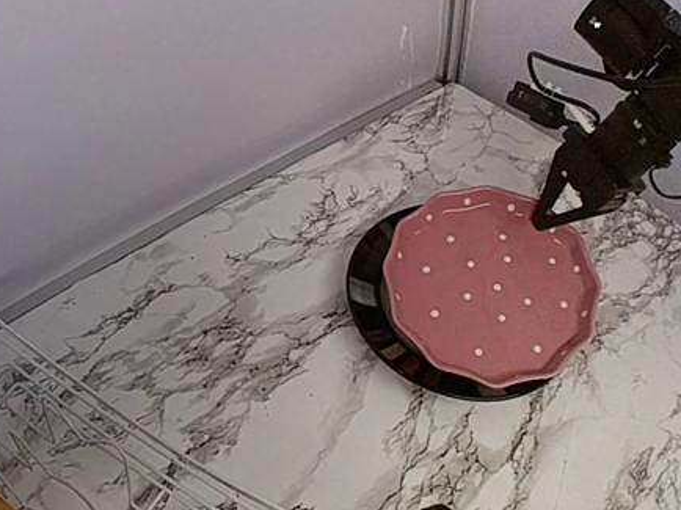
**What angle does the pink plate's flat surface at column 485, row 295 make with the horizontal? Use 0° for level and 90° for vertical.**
5 degrees

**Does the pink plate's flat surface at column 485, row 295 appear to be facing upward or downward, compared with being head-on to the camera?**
Up

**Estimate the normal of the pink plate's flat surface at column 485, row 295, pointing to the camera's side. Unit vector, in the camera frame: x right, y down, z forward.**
[-0.02, -0.62, -0.78]

